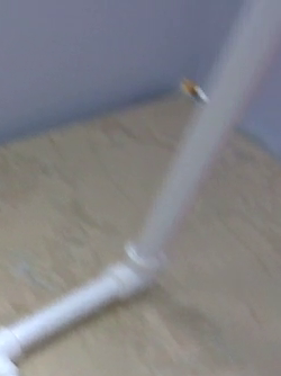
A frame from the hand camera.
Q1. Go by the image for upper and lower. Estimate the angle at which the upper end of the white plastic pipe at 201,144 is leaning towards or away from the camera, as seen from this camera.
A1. Towards by 38 degrees

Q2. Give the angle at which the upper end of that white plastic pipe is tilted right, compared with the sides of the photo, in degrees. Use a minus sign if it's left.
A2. 27

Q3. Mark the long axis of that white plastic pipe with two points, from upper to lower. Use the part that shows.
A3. 275,0 and 145,260

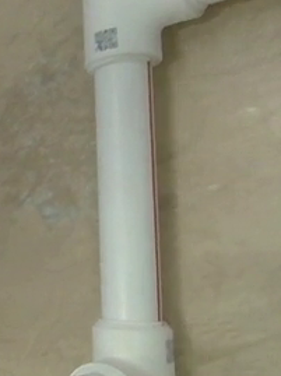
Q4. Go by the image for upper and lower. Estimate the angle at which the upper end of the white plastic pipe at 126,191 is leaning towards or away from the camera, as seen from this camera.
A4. Away by 6 degrees

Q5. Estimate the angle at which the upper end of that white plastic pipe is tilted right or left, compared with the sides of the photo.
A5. Left by 1 degree

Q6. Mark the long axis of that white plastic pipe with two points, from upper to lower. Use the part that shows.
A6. 122,61 and 129,321

